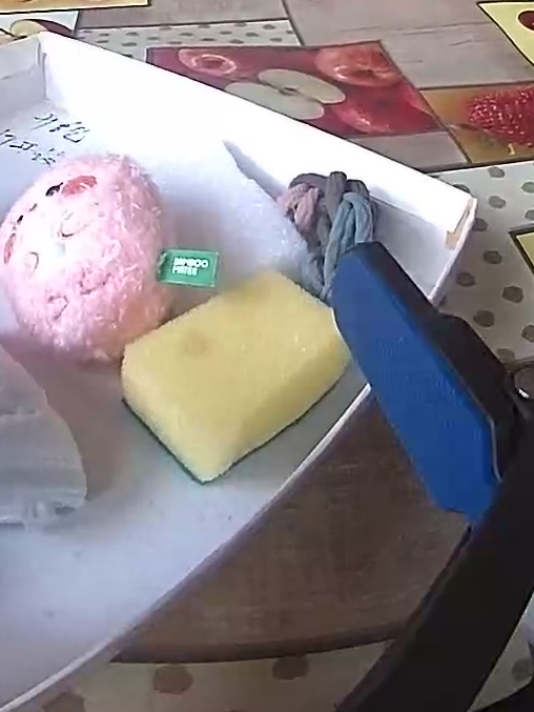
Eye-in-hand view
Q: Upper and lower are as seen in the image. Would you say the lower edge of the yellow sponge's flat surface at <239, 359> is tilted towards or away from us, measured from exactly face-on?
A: Towards us.
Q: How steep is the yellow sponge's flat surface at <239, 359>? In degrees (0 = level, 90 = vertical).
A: 4 deg.
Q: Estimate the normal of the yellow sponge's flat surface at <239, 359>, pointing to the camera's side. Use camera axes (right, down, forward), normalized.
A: [0.14, -0.58, -0.80]
